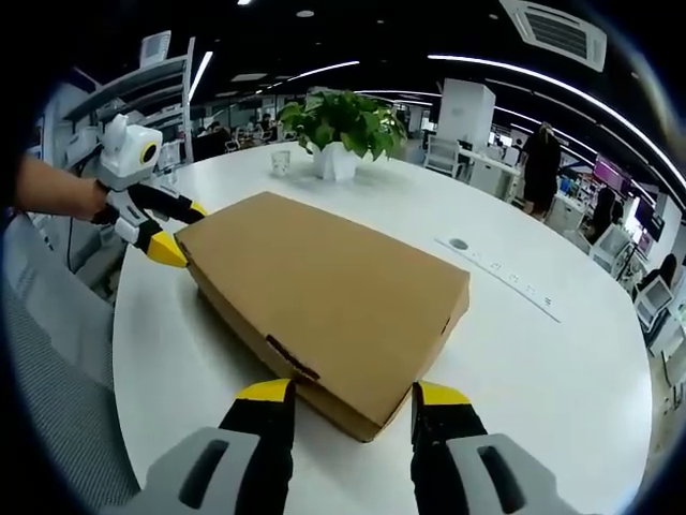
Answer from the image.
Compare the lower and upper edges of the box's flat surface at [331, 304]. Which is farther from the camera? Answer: The upper edge
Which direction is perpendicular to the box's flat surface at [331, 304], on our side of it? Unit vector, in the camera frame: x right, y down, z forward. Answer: (0.04, -0.81, -0.59)
